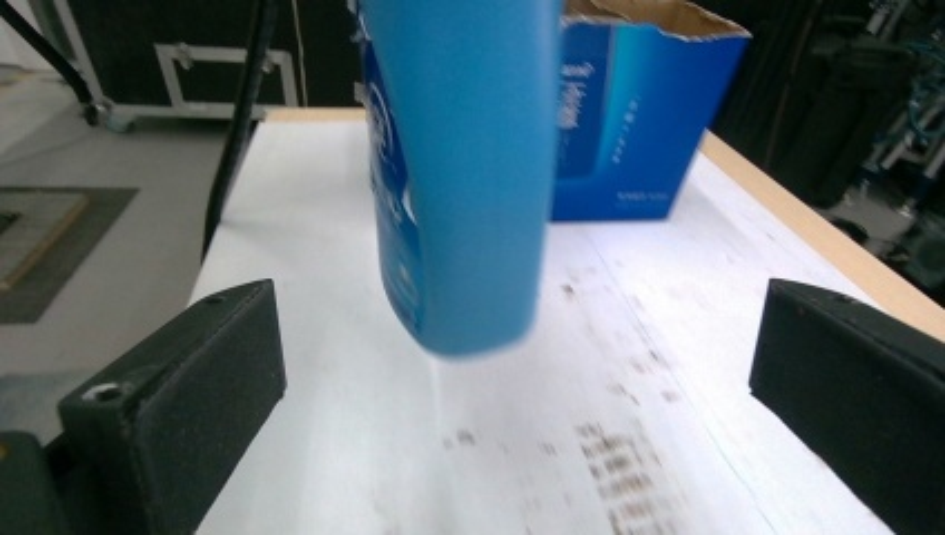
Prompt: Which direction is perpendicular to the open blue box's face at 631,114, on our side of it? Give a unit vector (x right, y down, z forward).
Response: [0.18, 0.65, -0.74]

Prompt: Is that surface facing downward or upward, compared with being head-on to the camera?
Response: Down.

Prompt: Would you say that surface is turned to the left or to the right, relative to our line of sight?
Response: Right.

